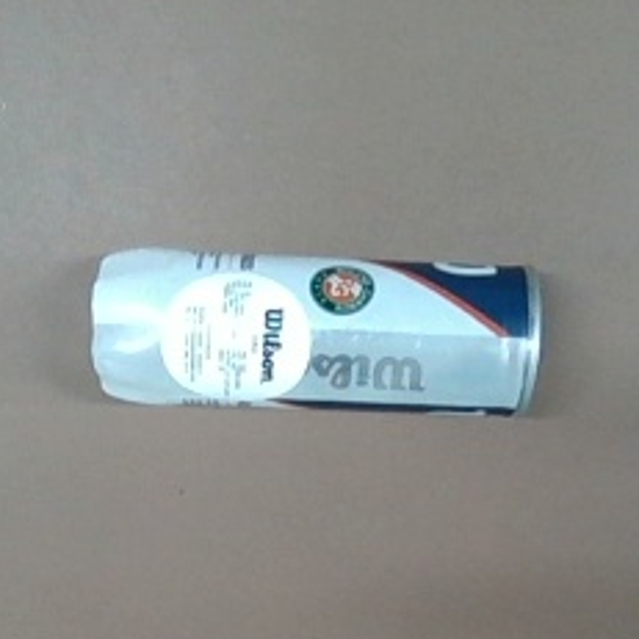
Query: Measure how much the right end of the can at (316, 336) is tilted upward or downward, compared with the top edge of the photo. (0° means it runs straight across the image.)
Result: downward by 2 degrees
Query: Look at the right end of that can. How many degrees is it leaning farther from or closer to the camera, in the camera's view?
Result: farther from the camera by 1 degree
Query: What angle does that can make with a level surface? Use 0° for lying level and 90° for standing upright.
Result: 0 degrees
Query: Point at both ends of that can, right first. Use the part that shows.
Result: (540, 344) and (92, 328)
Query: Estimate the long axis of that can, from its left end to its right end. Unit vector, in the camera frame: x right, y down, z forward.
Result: [1.00, 0.04, 0.01]
